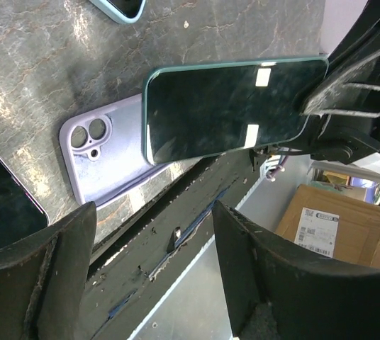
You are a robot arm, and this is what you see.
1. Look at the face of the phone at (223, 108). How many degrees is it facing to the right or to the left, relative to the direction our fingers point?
22 degrees right
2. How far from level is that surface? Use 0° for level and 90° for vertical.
28 degrees
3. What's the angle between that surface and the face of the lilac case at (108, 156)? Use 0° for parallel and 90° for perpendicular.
28 degrees
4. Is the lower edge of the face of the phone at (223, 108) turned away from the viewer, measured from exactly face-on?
yes
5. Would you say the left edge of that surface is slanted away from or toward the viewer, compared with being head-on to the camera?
toward
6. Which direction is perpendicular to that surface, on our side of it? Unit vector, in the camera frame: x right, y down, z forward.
x=0.46, y=0.53, z=-0.71
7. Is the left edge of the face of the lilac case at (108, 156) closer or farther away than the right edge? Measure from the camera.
closer
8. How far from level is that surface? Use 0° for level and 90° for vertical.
4 degrees
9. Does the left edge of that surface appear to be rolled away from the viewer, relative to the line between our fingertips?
no
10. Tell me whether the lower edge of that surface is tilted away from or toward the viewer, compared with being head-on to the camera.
away
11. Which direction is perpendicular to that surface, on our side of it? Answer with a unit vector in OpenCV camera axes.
x=0.82, y=0.29, z=-0.50
